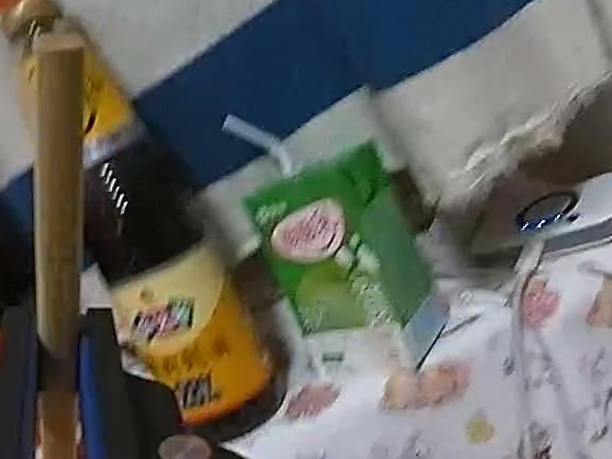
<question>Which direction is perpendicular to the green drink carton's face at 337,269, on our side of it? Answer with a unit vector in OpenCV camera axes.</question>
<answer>(-0.52, 0.40, -0.76)</answer>
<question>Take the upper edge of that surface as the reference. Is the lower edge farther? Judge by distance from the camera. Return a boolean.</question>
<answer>true</answer>
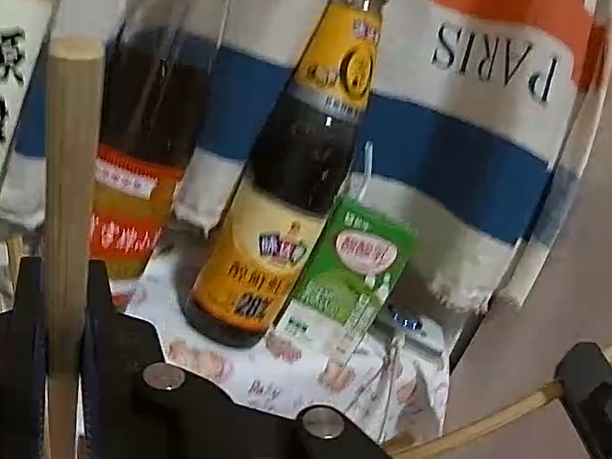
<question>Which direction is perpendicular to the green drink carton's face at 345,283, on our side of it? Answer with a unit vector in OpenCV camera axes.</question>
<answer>(-0.09, 0.19, -0.98)</answer>
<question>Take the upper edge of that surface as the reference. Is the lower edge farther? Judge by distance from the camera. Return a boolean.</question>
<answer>true</answer>
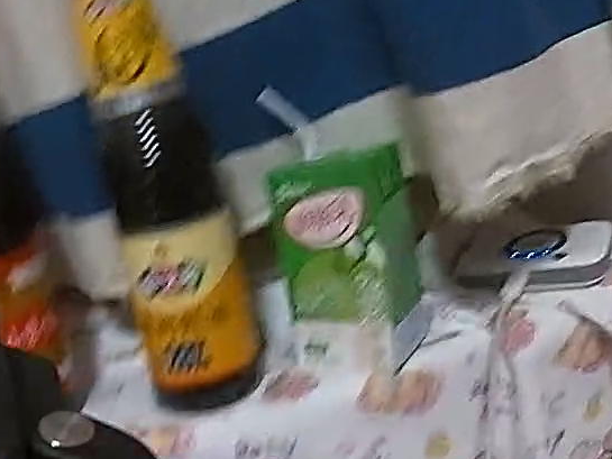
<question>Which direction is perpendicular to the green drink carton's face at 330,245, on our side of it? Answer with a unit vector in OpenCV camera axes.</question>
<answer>(-0.50, 0.30, -0.81)</answer>
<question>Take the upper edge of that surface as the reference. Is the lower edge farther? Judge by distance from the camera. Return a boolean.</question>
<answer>true</answer>
